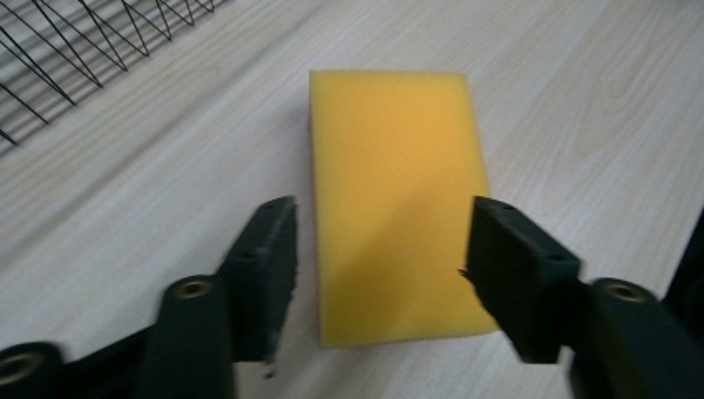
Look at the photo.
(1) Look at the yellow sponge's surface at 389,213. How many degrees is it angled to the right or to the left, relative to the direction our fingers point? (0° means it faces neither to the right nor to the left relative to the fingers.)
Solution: To the right by 10°
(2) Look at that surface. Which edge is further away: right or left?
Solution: The right edge
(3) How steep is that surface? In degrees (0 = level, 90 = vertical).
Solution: 1°
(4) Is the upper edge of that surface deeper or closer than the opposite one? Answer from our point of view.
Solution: Deeper
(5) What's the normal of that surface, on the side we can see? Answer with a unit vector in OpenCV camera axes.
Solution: (0.14, -0.30, -0.94)
